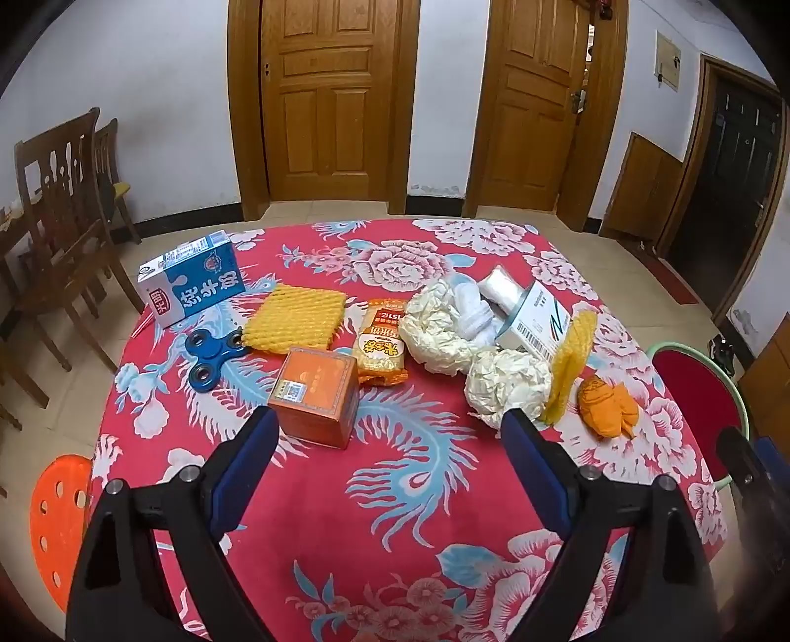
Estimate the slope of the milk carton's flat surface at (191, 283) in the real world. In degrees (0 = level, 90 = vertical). 89 degrees
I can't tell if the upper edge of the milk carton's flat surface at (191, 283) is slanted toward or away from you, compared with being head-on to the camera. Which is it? toward
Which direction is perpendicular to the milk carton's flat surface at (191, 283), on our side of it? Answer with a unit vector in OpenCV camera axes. [0.63, 0.55, -0.55]
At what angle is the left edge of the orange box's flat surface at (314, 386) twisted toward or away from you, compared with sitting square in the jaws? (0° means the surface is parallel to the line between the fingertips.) 5 degrees toward
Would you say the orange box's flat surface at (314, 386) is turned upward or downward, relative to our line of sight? up
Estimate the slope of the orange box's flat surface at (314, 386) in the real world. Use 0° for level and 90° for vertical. 6 degrees
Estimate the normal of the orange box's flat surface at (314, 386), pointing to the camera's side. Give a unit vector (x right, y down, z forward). [0.11, -0.66, -0.75]
